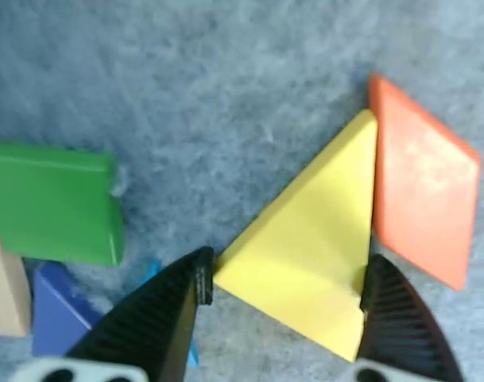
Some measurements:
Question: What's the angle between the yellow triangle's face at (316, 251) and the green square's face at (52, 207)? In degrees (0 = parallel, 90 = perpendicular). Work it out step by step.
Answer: Normal (right, down, forward): x=-0.05, y=0.47, z=-0.88
Other normal: x=-0.07, y=0.49, z=-0.87
Result: 1°

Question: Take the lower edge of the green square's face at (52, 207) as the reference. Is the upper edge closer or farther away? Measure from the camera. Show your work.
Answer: Normal (right, down, forward): x=-0.07, y=0.49, z=-0.87
Result: closer

